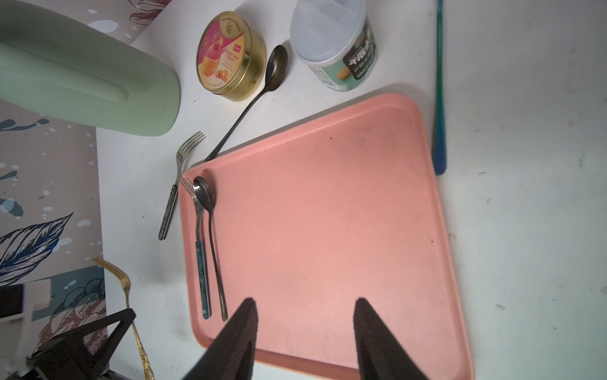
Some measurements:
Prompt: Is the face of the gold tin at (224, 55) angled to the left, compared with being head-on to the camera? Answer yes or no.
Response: Yes

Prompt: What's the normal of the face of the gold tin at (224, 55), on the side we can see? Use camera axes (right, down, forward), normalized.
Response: (-0.48, 0.01, -0.88)

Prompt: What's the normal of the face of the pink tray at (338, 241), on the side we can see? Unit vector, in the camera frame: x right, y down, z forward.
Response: (-0.48, -0.01, -0.88)

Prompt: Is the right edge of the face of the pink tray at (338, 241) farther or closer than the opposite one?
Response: Closer

